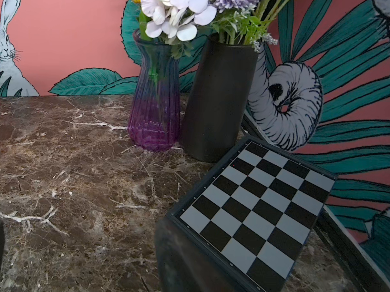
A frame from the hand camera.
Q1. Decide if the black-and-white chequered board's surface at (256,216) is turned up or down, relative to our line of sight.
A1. up

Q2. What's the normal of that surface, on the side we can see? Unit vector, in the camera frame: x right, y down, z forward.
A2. [0.20, -0.75, -0.64]

